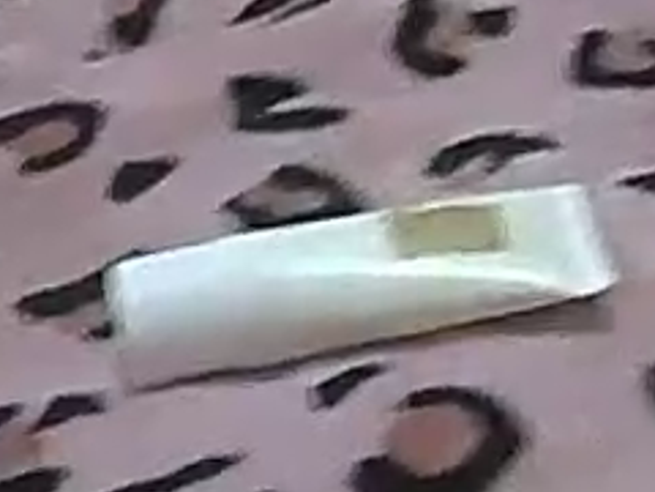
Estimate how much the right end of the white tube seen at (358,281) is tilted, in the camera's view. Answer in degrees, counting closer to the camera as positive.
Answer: 2
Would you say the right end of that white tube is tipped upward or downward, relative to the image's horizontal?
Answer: Upward
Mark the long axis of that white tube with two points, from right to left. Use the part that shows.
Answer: (608,240) and (108,328)
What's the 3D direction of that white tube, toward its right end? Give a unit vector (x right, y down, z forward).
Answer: [0.98, -0.19, -0.05]
